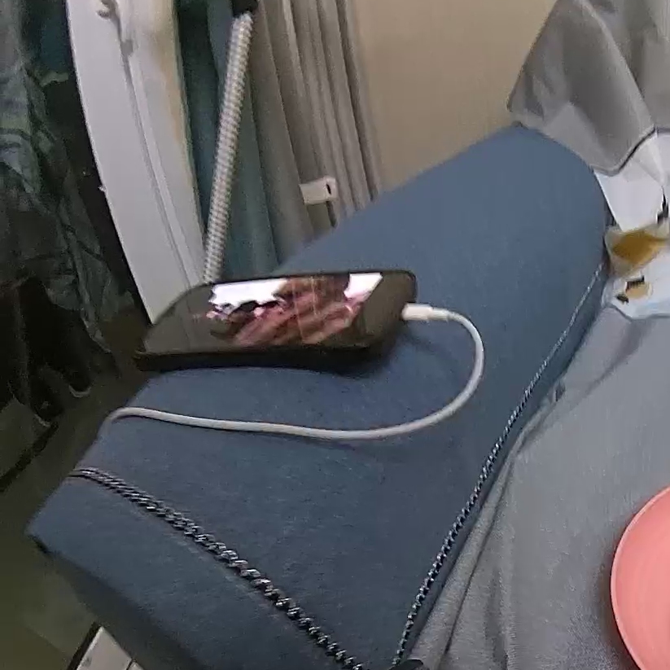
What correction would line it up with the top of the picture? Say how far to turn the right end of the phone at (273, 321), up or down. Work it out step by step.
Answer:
Ends: right (415, 314); left (134, 337)
Result: Turn it down by 5°
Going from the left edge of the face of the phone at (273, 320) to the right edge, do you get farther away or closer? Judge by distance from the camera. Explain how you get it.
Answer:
Normal (right, down, forward): (-0.22, -0.83, -0.52)
Result: Closer
